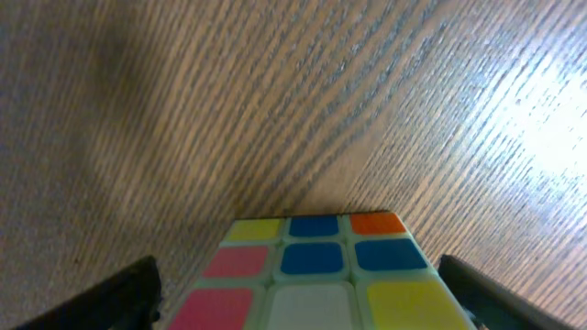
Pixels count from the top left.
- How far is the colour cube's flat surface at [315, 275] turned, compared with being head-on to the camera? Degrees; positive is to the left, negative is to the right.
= 5
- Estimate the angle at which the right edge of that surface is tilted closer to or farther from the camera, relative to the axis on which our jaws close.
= 5° closer
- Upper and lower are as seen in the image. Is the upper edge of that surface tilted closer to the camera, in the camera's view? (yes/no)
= no
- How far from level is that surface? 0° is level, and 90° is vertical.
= 88°
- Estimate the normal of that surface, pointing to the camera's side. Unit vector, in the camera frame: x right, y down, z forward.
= x=-0.08, y=-0.96, z=-0.26
